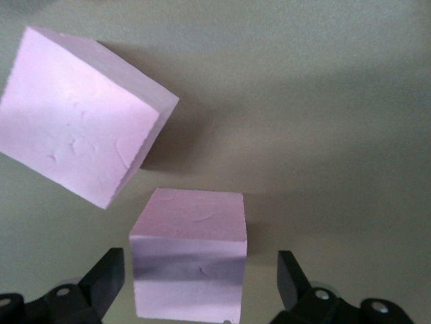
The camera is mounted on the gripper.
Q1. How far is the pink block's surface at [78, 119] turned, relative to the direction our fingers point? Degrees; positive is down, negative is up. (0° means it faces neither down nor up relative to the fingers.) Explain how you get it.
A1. Normal (right, down, forward): x=-0.02, y=0.31, z=-0.95
Fingers: x=0.01, y=-0.08, z=1.00
Result: 14

